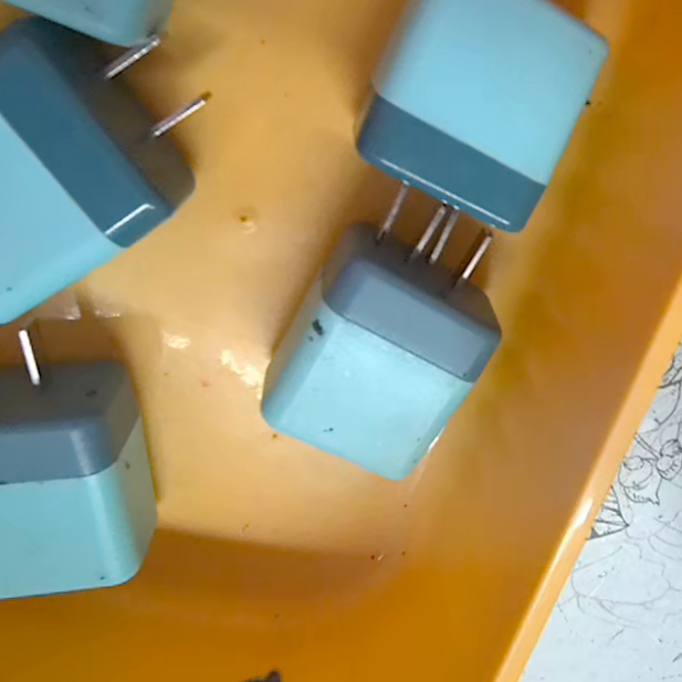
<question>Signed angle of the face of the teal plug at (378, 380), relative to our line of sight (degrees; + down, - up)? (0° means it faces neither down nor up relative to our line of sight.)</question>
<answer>30</answer>
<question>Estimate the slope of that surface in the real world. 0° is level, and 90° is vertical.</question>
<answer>2°</answer>
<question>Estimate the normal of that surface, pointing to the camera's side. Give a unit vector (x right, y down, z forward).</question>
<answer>(-0.03, 0.46, -0.89)</answer>
